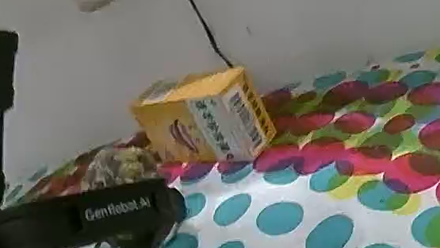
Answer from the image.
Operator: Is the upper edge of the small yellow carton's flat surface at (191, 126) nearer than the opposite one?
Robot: yes
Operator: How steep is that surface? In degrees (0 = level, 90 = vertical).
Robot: 90 degrees
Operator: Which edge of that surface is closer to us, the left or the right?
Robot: right
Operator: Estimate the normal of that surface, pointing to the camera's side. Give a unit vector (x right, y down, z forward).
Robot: [-0.53, 0.59, -0.60]
